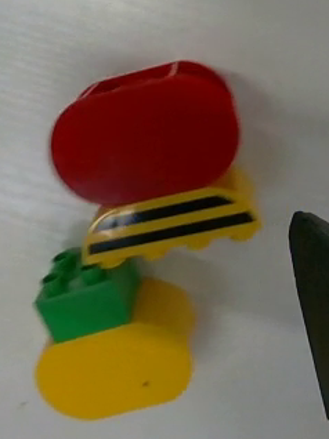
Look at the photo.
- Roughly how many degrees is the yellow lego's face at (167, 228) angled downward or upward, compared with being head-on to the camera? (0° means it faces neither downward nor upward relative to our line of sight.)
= Downward by 26°.
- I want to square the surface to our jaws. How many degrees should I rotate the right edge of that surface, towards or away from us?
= Turn it away from us by 4°.
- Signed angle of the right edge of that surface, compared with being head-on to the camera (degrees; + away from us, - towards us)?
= -4
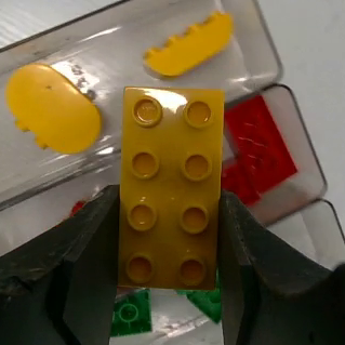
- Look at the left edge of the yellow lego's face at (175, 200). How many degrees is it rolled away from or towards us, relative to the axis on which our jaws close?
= Towards us by 1°.
